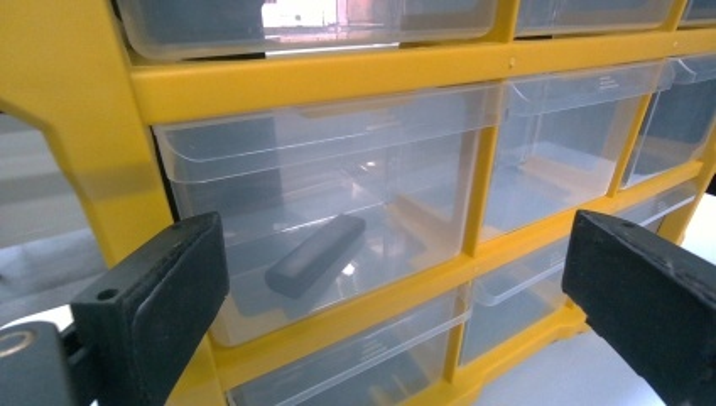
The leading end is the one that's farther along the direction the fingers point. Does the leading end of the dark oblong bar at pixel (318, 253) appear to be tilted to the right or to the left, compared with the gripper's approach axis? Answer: to the right
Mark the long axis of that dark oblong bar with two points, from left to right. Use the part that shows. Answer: (274, 293) and (359, 215)
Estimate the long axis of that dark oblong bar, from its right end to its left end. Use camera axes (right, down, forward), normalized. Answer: (-0.73, 0.67, -0.16)
